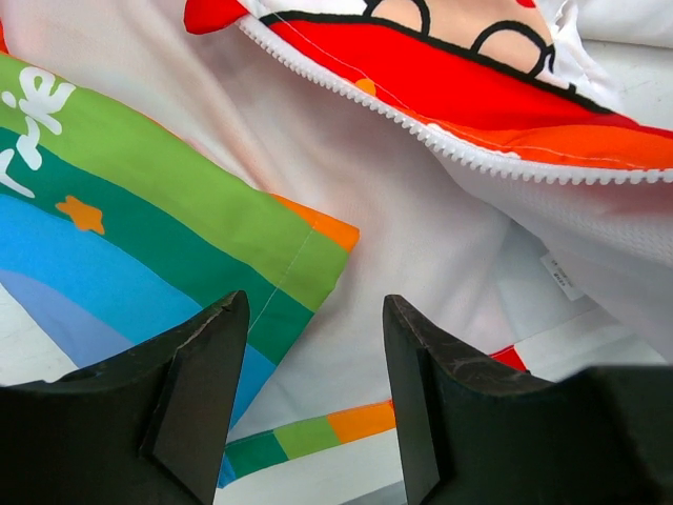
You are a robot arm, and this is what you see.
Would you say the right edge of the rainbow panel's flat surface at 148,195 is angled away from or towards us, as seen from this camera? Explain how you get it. Normal (right, down, forward): x=-0.14, y=0.37, z=-0.92
Result: towards us
